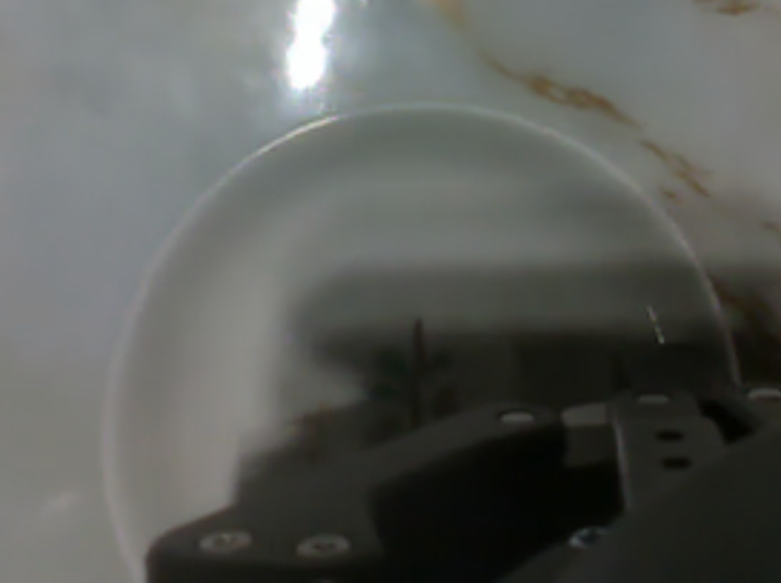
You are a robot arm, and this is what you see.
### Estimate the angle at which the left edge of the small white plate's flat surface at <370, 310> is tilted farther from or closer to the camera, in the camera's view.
closer to the camera by 1 degree

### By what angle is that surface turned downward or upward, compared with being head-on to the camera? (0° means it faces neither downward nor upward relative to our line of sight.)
downward by 8 degrees

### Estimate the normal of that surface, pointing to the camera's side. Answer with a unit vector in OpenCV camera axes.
x=0.03, y=0.12, z=-0.99

